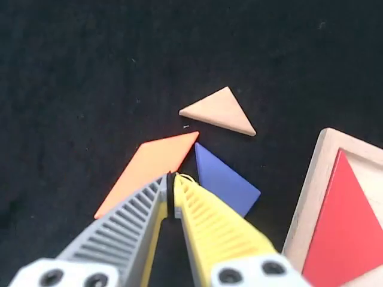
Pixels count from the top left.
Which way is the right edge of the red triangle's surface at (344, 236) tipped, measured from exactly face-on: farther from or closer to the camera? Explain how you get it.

Normal (right, down, forward): x=0.08, y=-0.19, z=-0.98
Result: farther from the camera

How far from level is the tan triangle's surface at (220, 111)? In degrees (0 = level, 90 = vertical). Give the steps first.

Normal (right, down, forward): x=0.05, y=-0.15, z=-0.99
Up: x=0.09, y=-0.18, z=-0.98
Result: 3°

